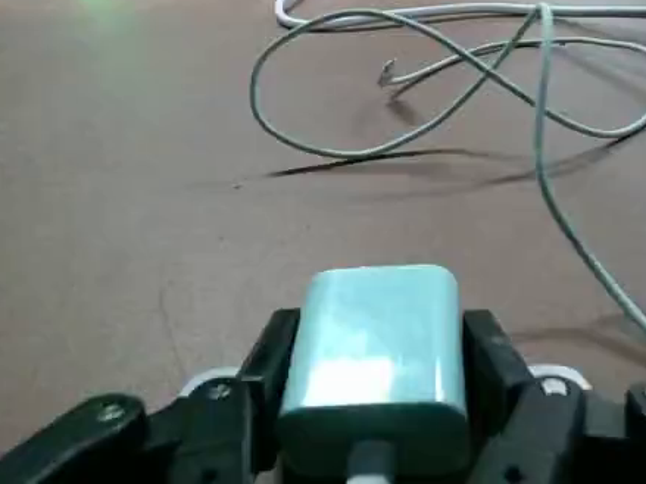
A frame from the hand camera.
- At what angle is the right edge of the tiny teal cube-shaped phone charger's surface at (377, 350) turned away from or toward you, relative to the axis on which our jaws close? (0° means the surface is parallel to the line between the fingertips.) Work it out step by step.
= Normal (right, down, forward): x=-0.15, y=-0.72, z=-0.67
Line between the fingertips: x=0.99, y=0.01, z=-0.17
Result: toward me by 2°
